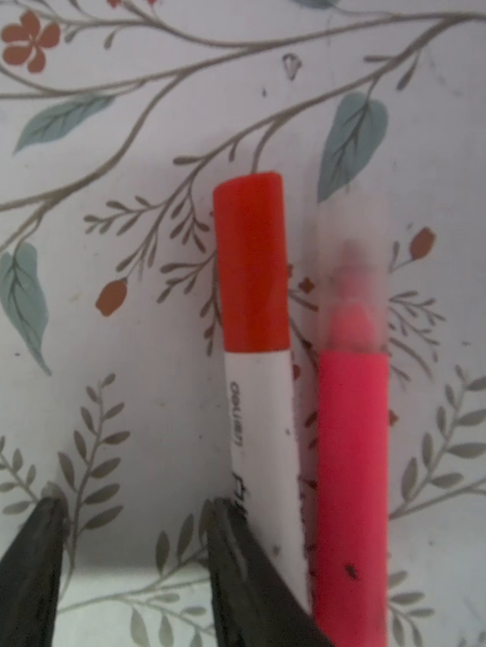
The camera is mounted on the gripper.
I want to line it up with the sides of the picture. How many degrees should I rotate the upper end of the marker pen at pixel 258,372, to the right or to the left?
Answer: turn it to the right by 5°
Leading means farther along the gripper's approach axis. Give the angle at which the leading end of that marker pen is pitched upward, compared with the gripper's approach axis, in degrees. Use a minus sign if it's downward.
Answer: 65
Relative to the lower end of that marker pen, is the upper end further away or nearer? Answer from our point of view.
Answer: nearer
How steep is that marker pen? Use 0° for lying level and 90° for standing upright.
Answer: 2°
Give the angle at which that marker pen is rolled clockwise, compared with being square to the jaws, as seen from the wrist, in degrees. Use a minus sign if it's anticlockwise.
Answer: -7
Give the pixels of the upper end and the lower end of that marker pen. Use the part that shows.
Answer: 239,177 and 280,604
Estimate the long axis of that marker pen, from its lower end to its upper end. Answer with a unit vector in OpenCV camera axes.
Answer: x=-0.09, y=-0.99, z=-0.09
